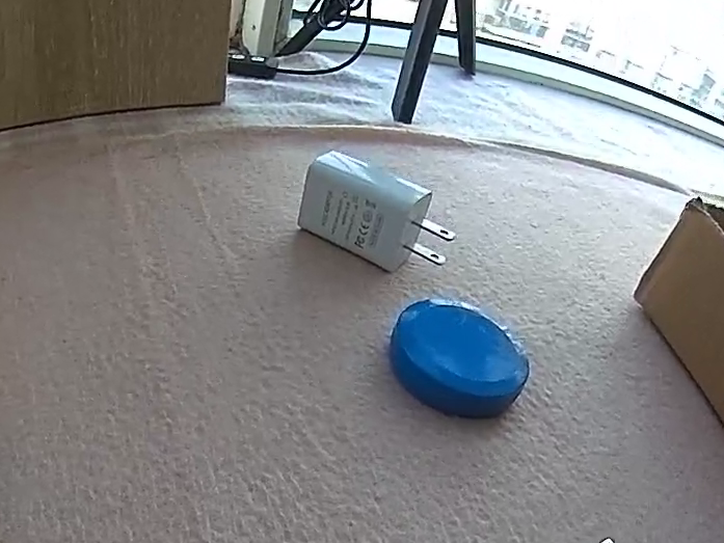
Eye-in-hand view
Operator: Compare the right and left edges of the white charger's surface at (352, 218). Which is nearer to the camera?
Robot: The right edge
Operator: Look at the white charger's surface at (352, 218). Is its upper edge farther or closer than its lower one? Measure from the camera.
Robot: Closer
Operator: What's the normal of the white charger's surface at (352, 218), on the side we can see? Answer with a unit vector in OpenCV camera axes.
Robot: (-0.48, 0.40, -0.78)
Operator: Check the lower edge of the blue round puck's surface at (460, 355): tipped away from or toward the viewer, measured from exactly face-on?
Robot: Toward the viewer
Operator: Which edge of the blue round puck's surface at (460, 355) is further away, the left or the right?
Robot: The right edge
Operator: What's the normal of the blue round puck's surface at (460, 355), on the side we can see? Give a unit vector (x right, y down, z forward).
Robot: (0.22, -0.78, -0.59)
